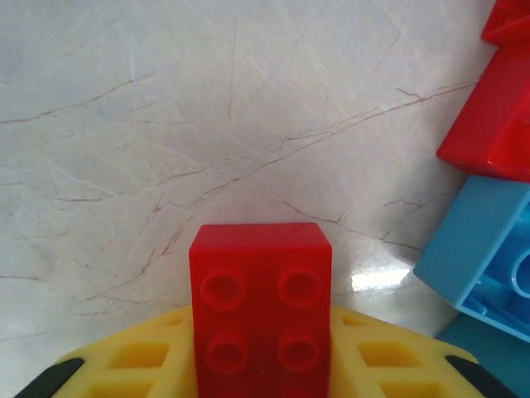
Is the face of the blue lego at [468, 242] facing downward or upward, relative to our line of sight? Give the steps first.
Normal (right, down, forward): [-0.90, -0.41, -0.18]
Result: Upward
